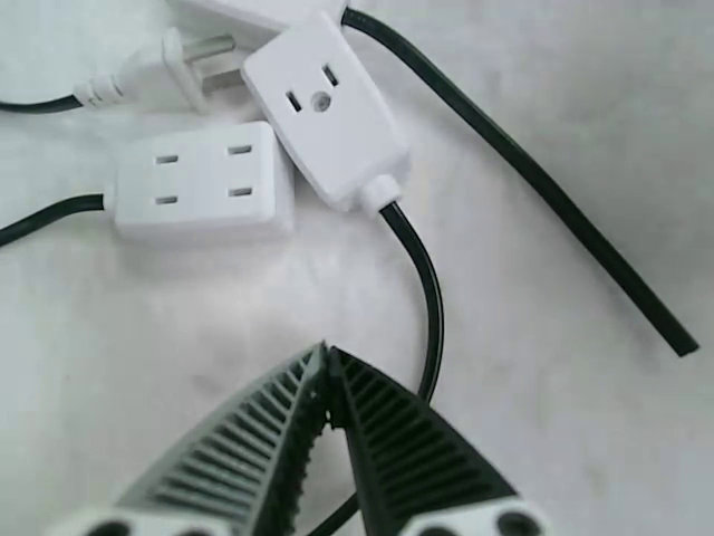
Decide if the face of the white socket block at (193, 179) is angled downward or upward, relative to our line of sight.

up

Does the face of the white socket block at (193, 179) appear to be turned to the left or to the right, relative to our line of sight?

left

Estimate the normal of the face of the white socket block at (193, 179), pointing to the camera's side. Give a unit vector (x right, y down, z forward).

(-0.22, -0.20, -0.96)

